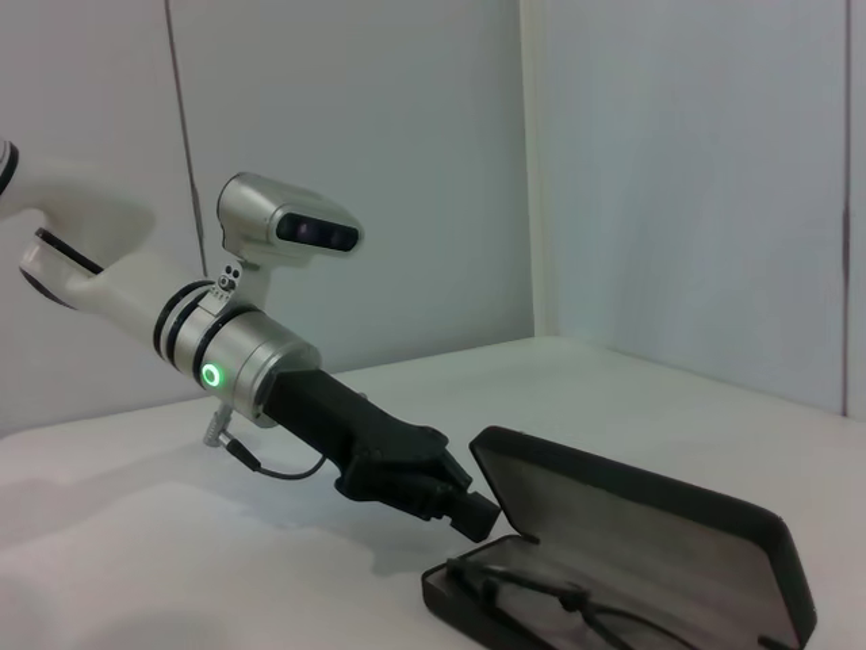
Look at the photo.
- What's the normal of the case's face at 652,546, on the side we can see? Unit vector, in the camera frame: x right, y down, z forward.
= x=-0.70, y=0.53, z=-0.48
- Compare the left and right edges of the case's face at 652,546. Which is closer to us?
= The right edge.
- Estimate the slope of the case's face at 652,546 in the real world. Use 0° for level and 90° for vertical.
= 68°.
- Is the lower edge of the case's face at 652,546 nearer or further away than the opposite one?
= Further away.
